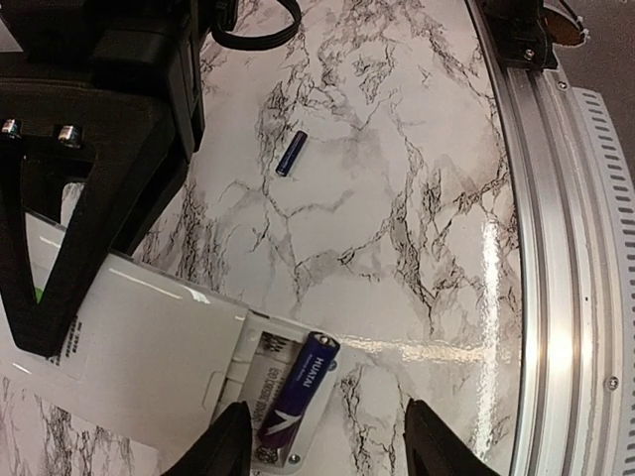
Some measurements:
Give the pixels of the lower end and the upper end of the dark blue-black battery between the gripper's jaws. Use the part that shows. 267,449 and 326,336
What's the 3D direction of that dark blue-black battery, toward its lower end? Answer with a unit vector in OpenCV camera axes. [-0.42, 0.90, 0.04]
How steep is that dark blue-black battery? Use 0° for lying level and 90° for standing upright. 15 degrees.
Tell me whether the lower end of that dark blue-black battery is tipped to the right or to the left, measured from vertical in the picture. To the left.
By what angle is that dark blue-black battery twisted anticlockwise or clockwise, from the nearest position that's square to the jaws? Clockwise by 28 degrees.
